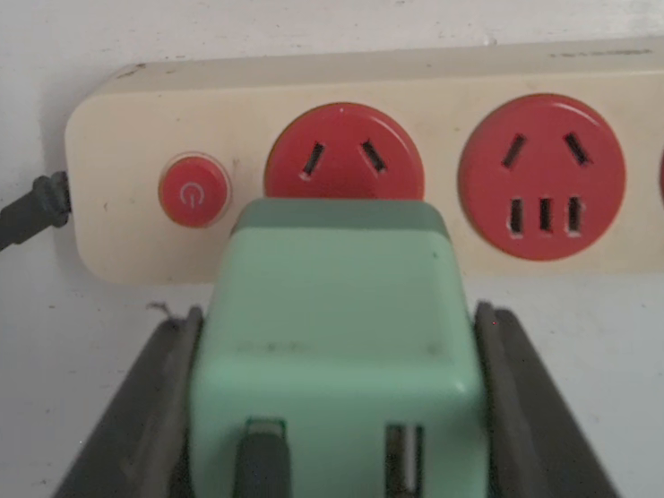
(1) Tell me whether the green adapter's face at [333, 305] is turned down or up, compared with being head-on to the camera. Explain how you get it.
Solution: Normal (right, down, forward): (0.00, -0.81, -0.58)
Result: Up
